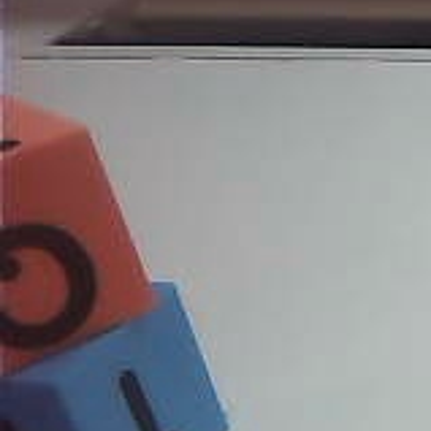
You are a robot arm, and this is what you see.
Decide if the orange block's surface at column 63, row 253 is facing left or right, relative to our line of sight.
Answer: right
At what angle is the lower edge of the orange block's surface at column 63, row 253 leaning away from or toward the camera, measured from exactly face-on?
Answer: 16° away from the camera
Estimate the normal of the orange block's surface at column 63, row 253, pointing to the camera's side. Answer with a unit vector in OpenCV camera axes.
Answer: x=0.59, y=0.22, z=-0.78
